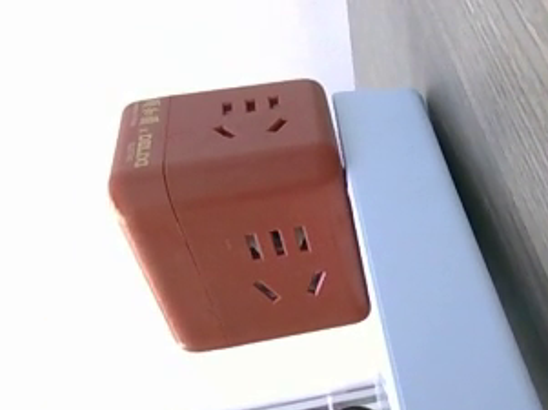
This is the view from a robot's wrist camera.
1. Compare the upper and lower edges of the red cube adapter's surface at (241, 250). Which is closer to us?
The upper edge.
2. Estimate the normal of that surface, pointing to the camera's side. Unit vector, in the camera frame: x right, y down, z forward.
(0.05, 0.53, -0.85)
